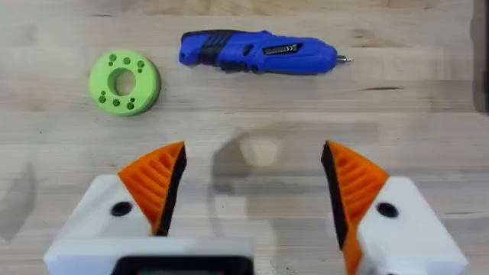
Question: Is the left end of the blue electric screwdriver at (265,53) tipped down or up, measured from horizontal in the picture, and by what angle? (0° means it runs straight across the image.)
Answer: up by 7 degrees

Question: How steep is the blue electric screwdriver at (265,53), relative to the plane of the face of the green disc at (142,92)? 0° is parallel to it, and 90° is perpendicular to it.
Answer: 1 degree

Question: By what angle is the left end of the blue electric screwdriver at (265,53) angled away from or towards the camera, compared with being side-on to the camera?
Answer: 0 degrees

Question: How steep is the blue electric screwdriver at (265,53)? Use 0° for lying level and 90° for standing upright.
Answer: 1 degree

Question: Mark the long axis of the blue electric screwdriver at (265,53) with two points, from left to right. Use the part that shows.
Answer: (180,43) and (351,63)

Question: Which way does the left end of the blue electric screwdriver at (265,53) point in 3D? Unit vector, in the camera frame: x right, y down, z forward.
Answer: x=-0.99, y=-0.12, z=0.04

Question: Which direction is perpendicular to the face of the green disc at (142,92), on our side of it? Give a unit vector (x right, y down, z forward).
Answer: x=-0.03, y=-0.02, z=-1.00

